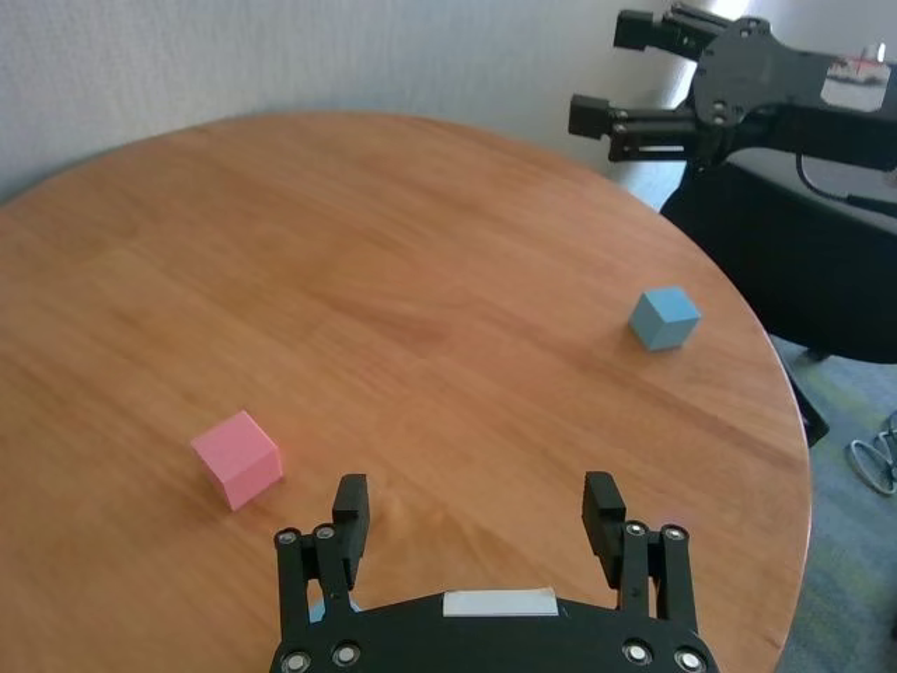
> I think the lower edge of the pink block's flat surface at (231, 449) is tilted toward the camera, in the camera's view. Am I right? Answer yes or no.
yes
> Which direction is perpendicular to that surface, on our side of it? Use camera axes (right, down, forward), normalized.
[0.13, -0.66, -0.74]
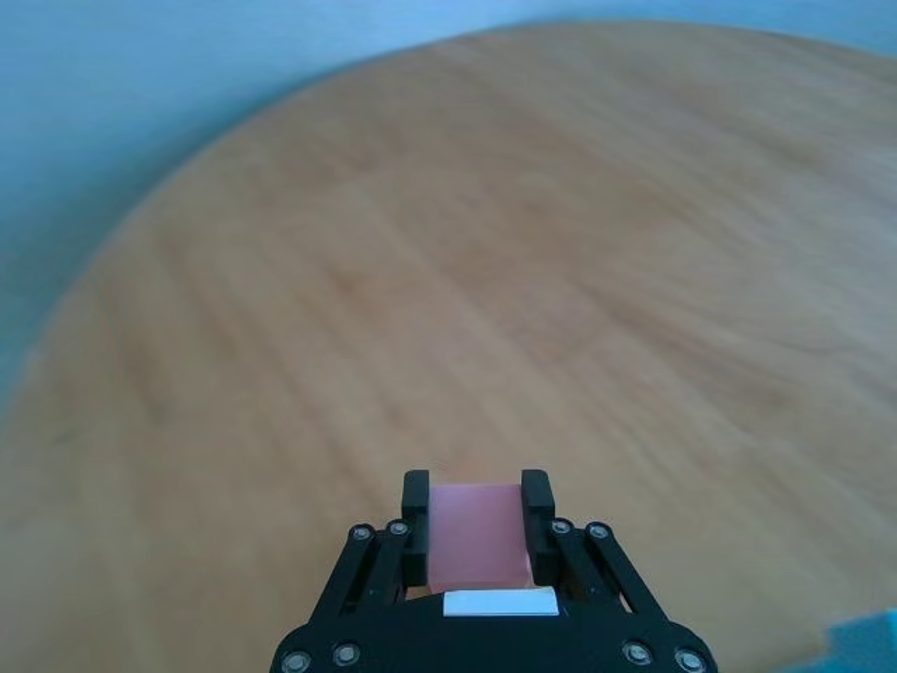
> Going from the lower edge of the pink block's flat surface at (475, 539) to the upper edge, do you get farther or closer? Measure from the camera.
farther
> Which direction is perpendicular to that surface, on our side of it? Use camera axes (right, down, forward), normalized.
[-0.04, -0.71, -0.70]
